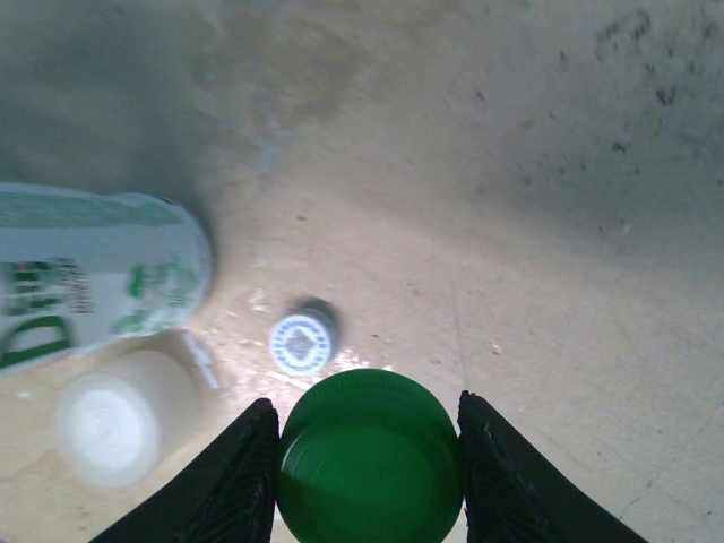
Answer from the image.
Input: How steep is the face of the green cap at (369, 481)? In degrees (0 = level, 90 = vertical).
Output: 9°
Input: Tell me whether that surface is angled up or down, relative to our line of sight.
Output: Down
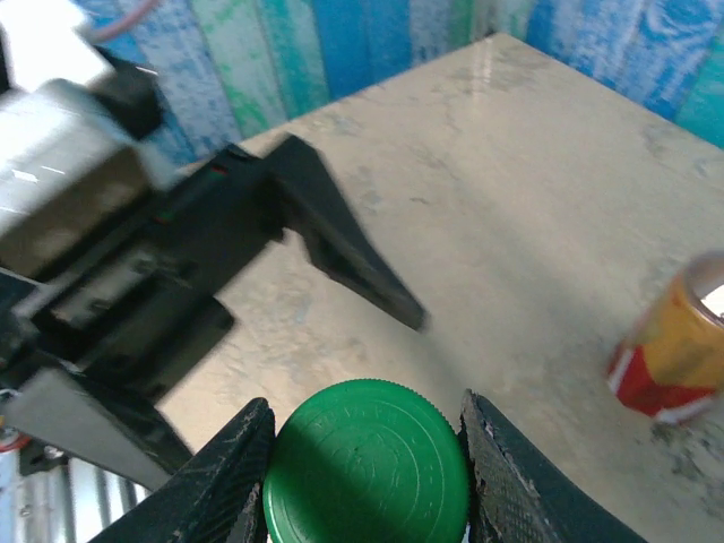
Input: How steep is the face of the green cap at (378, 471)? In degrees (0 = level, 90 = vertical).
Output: 8°
